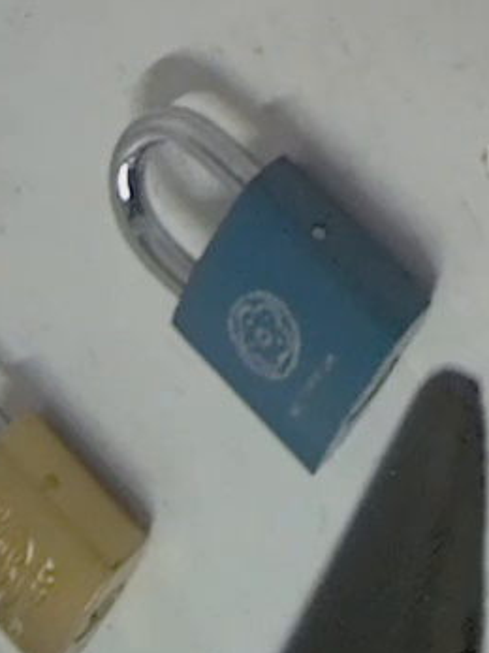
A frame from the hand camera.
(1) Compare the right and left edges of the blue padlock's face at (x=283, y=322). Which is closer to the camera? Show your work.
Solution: Normal (right, down, forward): (-0.62, 0.48, -0.63)
Result: the right edge
